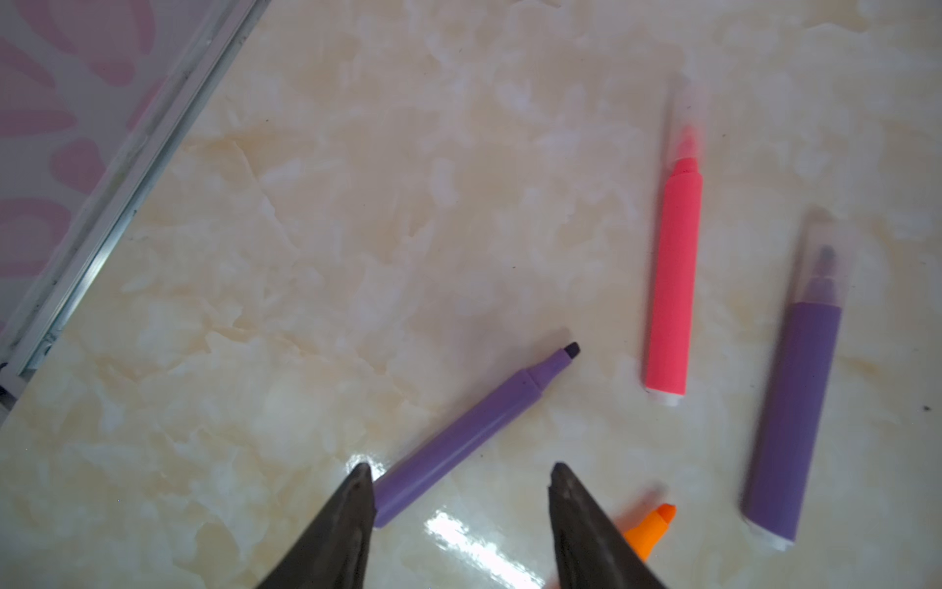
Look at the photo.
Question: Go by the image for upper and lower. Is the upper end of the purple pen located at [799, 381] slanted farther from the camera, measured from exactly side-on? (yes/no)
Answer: yes

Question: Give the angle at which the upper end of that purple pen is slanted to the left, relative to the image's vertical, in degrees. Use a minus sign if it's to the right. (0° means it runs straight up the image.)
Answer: -12

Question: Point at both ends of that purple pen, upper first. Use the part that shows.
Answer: [834, 222] and [764, 541]

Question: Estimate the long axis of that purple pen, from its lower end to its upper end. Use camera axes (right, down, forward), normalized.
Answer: [0.33, -0.94, 0.11]

